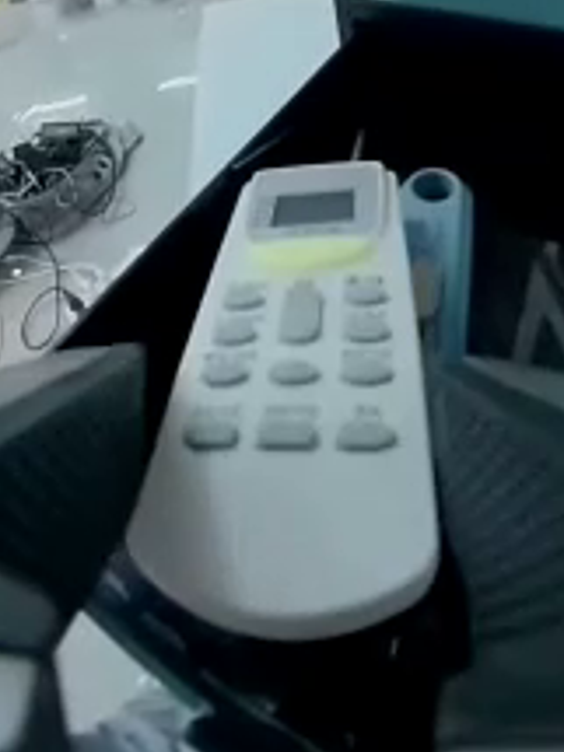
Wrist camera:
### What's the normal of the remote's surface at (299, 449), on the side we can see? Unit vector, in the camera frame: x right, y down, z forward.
(-0.09, -0.57, -0.82)

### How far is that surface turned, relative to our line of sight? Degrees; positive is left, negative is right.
4

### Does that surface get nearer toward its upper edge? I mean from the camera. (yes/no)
No.

